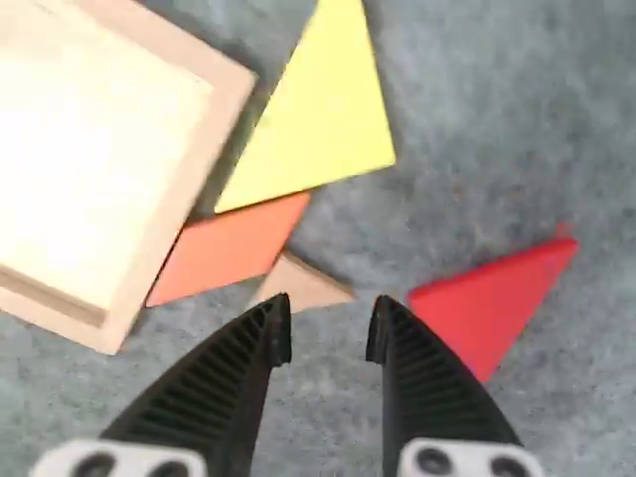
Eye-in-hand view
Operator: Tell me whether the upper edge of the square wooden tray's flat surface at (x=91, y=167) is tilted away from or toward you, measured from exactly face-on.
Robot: toward
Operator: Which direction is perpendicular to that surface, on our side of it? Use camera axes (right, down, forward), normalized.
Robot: (0.04, 0.30, -0.95)
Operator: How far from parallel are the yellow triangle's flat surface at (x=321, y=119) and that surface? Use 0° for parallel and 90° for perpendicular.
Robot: 2°
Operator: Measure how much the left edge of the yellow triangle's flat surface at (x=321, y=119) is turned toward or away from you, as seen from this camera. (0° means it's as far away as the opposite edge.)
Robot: 2° toward
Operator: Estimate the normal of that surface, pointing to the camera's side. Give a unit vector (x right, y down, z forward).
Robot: (0.02, 0.32, -0.95)
